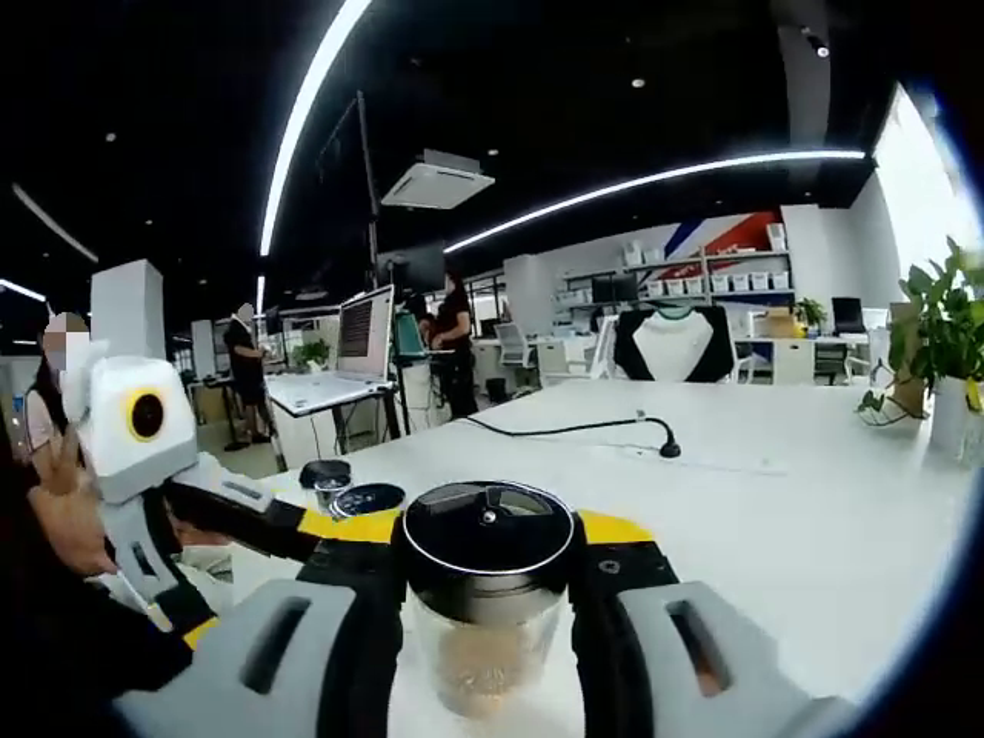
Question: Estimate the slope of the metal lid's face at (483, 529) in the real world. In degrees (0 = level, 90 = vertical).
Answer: 11 degrees.

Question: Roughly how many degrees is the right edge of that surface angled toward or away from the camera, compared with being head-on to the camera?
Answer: Away from the camera by 1 degree.

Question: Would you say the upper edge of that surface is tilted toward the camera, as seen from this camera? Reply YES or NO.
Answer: NO

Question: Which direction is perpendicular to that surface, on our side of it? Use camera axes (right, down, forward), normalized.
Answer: [0.02, -0.97, -0.25]

